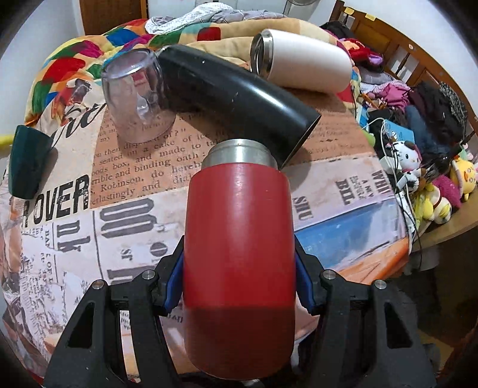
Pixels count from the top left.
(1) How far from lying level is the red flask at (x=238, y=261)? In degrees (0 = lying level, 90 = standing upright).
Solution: 1°
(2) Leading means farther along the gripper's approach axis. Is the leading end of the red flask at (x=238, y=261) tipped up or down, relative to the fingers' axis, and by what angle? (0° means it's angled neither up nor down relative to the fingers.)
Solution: Up by 54°
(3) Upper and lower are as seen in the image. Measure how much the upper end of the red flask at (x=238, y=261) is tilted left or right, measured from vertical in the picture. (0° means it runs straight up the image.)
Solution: Left by 2°
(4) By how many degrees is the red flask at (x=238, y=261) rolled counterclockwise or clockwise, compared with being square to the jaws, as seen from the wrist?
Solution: Counterclockwise by 2°
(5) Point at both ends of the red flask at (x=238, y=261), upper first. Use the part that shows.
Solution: (x=235, y=139) and (x=243, y=379)
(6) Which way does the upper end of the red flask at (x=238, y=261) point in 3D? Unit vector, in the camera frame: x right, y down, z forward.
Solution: x=-0.03, y=-0.94, z=0.34
